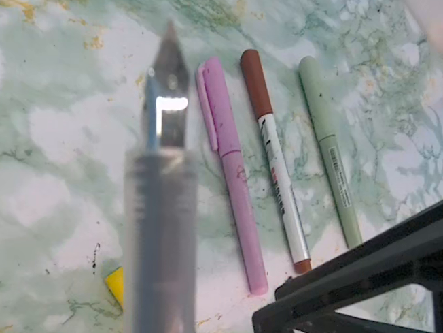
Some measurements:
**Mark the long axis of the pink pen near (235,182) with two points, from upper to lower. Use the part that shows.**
(205,60) and (263,294)

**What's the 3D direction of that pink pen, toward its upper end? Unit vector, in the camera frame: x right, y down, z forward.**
(-0.27, -0.92, 0.30)

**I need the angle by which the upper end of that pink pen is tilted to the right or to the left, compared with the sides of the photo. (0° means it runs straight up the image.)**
Left by 14 deg

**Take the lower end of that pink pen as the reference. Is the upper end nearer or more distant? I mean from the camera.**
More distant

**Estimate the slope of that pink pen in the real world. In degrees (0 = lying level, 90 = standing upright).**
0 deg

